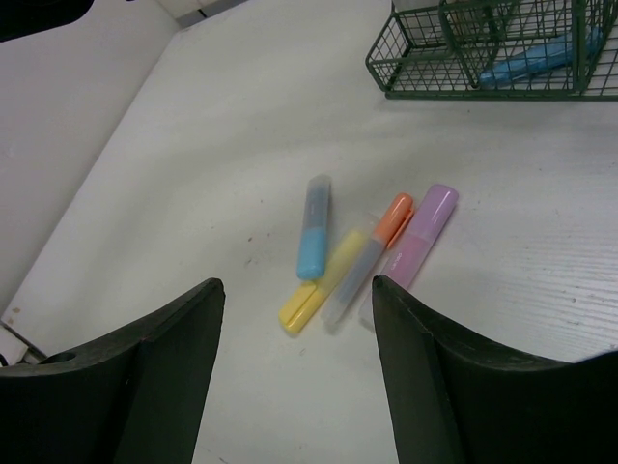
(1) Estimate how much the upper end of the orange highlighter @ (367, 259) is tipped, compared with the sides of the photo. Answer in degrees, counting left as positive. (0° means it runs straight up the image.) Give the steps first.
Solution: Ends: upper (411, 196); lower (324, 322)
Result: -35
